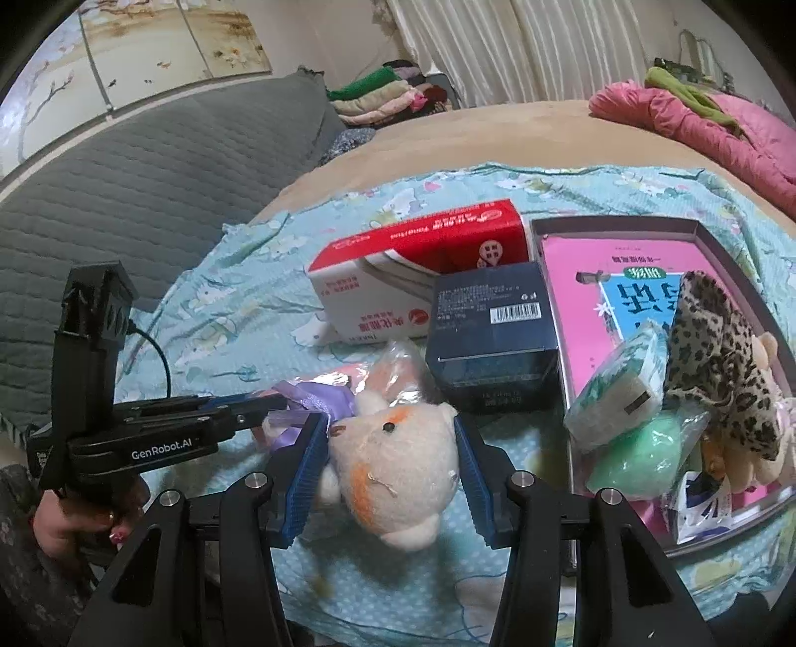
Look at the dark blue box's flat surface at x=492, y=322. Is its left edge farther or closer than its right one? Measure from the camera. farther
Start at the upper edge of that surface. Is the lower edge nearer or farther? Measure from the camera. nearer
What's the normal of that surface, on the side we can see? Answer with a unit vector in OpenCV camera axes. x=-0.36, y=-0.64, z=-0.68
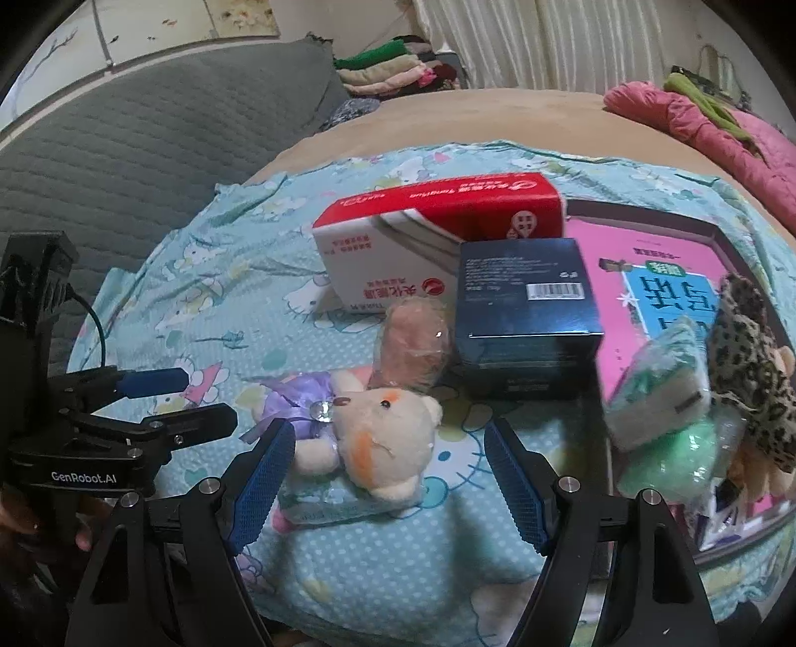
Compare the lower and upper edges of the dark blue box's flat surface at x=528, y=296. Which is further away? the upper edge
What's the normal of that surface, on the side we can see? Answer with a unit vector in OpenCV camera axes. x=-0.28, y=-0.61, z=-0.74
